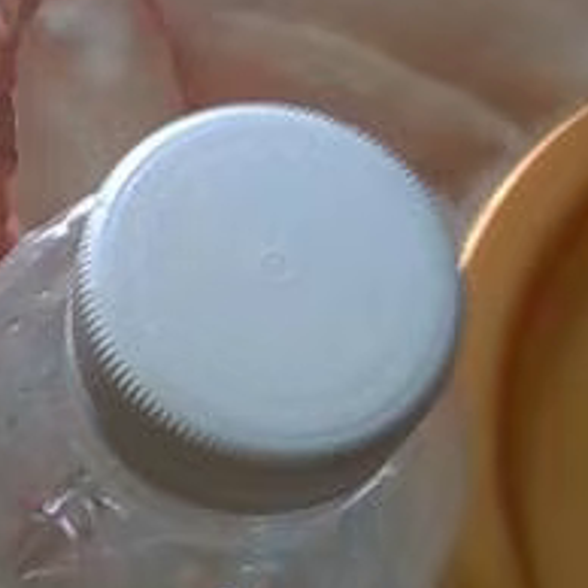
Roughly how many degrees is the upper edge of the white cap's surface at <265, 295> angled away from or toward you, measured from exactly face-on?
21° away

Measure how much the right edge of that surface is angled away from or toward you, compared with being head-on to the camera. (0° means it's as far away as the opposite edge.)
6° away

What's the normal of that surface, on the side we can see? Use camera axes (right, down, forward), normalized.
[0.12, -0.36, -0.93]

